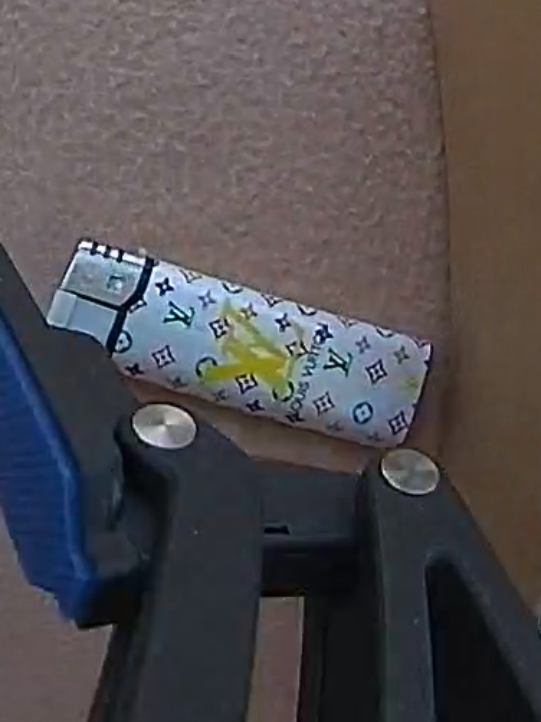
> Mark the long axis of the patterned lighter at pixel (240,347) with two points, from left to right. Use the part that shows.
(59,282) and (418,406)
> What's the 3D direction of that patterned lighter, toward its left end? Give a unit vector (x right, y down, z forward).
x=-0.92, y=-0.34, z=-0.21
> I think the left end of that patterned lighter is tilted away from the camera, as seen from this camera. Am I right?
No
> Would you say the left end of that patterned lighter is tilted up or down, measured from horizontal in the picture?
Up
